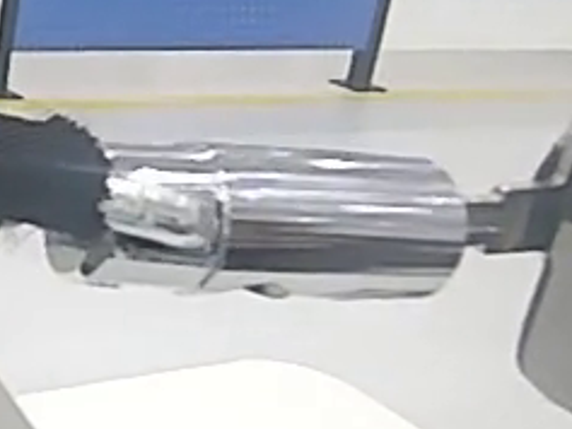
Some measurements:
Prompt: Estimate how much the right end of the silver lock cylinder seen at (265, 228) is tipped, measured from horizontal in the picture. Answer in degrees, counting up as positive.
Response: -2

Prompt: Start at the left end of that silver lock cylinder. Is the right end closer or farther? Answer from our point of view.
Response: Farther.

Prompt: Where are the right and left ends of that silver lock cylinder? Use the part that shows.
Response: (473, 236) and (78, 220)

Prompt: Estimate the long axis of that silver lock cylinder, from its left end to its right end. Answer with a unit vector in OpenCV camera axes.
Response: x=0.82, y=0.04, z=0.57

